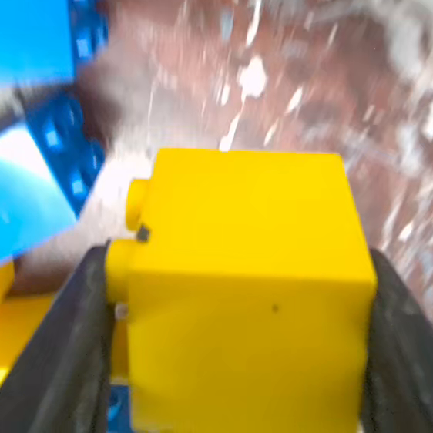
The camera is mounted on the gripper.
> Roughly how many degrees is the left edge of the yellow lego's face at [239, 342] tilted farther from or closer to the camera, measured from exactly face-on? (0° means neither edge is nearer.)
farther by 1 degree
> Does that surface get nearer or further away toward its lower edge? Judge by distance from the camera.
further away
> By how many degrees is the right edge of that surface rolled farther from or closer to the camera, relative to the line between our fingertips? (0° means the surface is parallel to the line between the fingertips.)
closer by 2 degrees
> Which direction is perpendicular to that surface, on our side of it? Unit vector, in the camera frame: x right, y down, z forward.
[-0.05, 0.59, -0.81]
